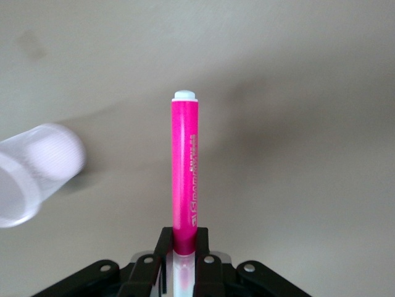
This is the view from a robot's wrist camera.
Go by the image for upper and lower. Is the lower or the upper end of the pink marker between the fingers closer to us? Upper
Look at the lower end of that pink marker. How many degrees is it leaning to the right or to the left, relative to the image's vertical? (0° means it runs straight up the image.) 0 degrees
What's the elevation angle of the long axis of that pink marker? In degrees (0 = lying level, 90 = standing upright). 9 degrees
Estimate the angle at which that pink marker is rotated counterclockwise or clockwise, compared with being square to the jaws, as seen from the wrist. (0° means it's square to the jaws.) 2 degrees CW
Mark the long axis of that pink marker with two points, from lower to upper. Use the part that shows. (185, 254) and (185, 90)
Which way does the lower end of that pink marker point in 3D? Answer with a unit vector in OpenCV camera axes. x=-0.01, y=0.97, z=0.25
